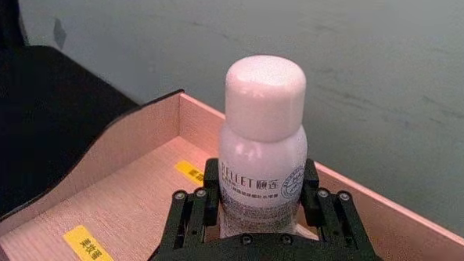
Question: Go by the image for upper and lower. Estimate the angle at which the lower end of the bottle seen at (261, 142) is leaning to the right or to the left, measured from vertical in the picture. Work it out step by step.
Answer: Ends: lower (258, 239); upper (262, 55)
Result: left by 1°

